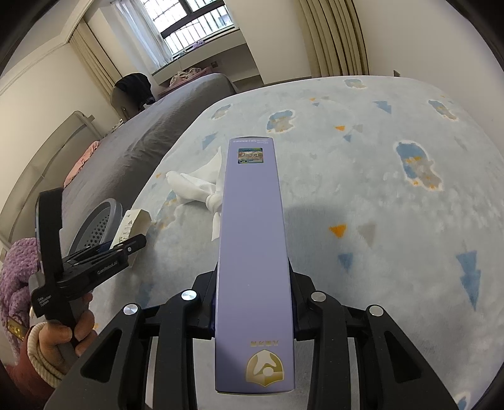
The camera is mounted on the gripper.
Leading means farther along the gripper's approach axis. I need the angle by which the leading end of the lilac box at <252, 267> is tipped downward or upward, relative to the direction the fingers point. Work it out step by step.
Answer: Ends: upper <250, 137>; lower <254, 394>
Axis, lower to upper (right, down, forward): [-0.01, -0.81, 0.59]
Fingers: [0.01, -0.20, 0.98]
Result: 42° upward
